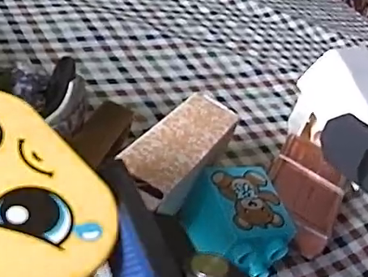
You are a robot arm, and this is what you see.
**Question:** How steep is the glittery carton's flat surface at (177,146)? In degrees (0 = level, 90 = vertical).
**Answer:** 2°

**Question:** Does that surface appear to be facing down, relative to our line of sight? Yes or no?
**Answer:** no

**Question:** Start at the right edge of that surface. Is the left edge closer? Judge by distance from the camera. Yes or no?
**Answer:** yes

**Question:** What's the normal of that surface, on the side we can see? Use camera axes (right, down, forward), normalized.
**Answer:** x=0.34, y=-0.77, z=-0.53

